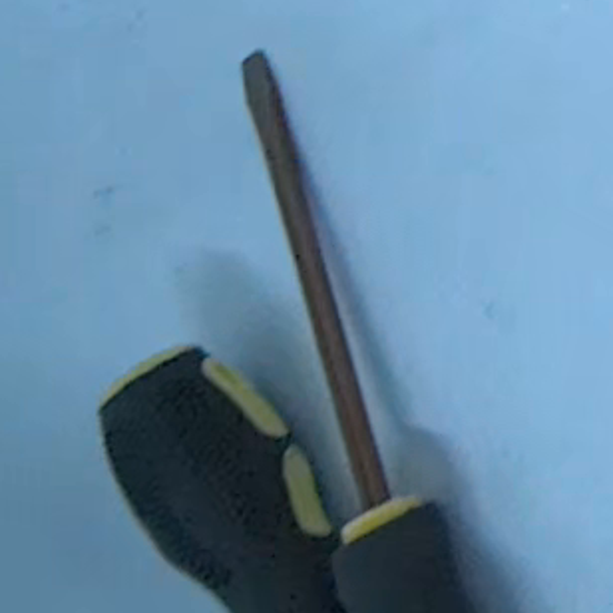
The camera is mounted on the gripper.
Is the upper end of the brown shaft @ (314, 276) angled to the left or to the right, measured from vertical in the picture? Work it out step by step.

Ends: upper (251, 52); lower (377, 505)
Result: left

